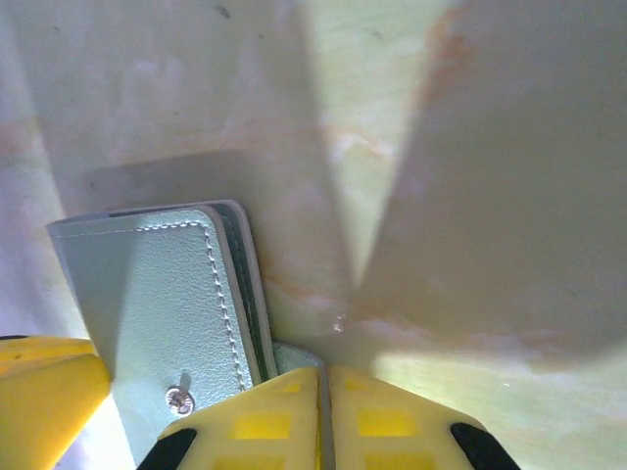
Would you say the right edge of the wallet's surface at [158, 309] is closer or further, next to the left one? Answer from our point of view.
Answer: Closer
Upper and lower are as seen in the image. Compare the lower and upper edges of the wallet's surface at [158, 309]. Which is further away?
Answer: Lower
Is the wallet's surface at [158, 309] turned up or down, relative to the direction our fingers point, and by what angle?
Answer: 6 degrees up
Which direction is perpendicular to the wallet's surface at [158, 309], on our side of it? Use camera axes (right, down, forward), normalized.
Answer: (-0.44, 0.30, -0.85)
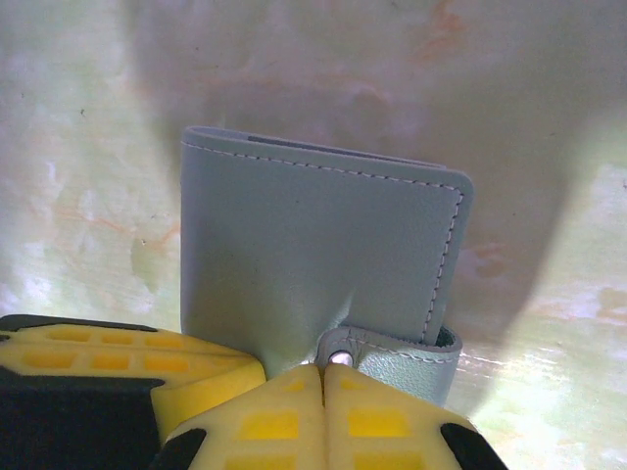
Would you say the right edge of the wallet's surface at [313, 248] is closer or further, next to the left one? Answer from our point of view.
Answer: Closer
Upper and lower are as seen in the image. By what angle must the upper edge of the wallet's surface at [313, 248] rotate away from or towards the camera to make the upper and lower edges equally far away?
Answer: Turn it 17 degrees away from the camera
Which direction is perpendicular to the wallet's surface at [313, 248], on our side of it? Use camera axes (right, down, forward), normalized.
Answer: (-0.34, 0.24, -0.91)
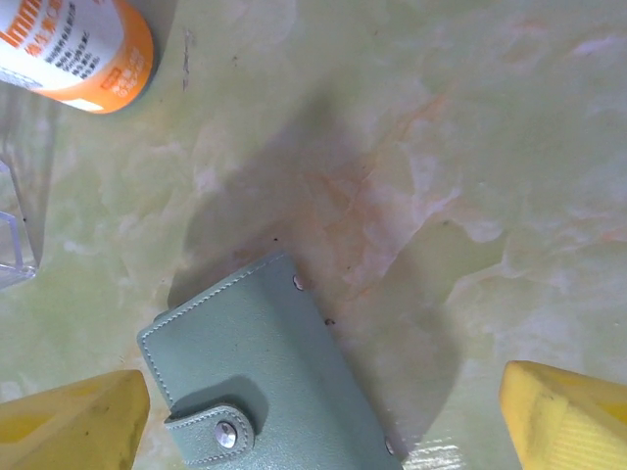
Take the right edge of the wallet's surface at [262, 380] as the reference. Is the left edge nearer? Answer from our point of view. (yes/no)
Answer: No
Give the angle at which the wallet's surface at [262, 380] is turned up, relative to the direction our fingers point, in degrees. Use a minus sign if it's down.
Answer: 25
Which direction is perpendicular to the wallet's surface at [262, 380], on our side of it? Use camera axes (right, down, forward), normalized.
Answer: (-0.18, -0.01, -0.98)
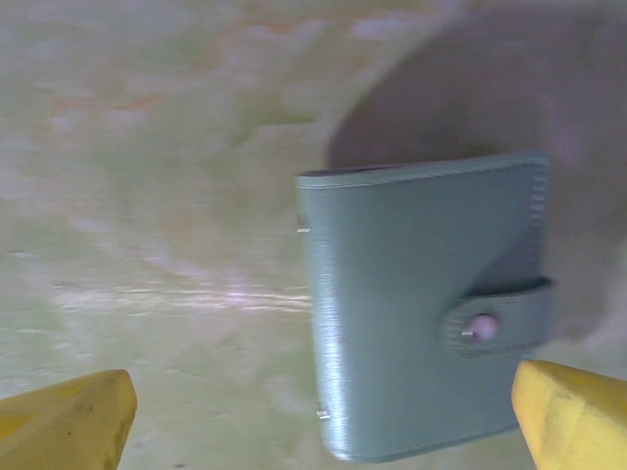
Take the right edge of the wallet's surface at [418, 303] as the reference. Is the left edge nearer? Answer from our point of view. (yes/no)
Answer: Yes
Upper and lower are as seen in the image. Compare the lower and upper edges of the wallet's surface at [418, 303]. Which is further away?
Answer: Lower
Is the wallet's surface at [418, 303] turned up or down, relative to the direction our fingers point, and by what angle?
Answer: 7 degrees up
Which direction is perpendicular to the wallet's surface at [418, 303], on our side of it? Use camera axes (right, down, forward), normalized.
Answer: (0.08, 0.30, -0.95)
